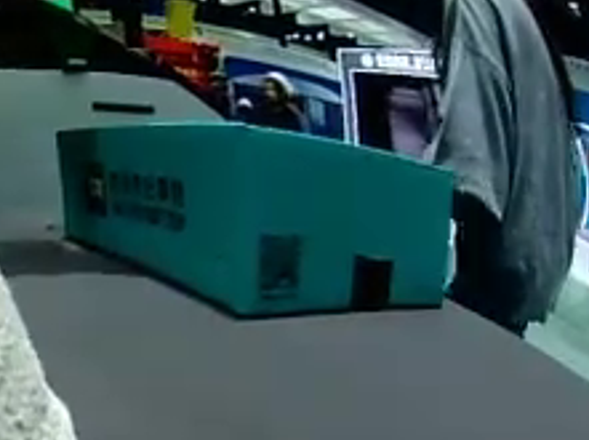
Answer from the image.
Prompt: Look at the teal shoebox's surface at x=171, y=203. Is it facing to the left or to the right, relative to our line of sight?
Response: to the left

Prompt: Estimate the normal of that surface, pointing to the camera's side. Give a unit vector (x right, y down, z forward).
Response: x=-0.72, y=0.00, z=-0.70

